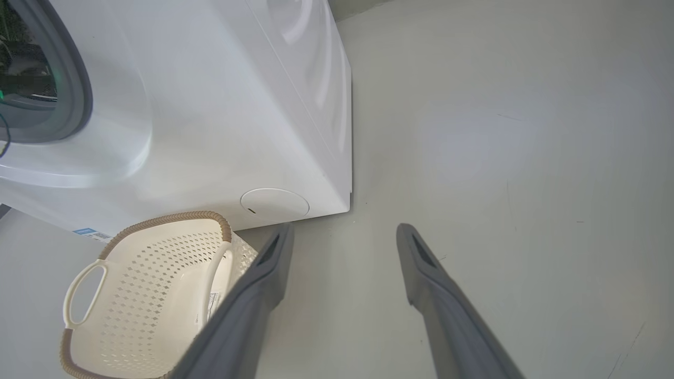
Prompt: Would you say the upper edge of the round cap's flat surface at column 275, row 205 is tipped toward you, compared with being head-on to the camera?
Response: Yes

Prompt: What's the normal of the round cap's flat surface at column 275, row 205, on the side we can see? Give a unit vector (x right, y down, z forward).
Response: x=-0.01, y=0.85, z=-0.53

